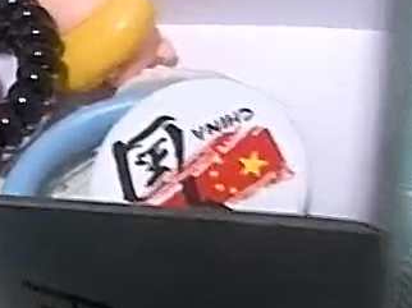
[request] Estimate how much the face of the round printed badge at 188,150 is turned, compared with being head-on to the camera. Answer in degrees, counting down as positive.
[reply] -27
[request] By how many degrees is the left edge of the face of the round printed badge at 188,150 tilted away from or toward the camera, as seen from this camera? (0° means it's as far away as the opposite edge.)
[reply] 18° away from the camera
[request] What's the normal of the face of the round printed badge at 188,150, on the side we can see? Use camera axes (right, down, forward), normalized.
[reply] [-0.26, -0.43, -0.86]
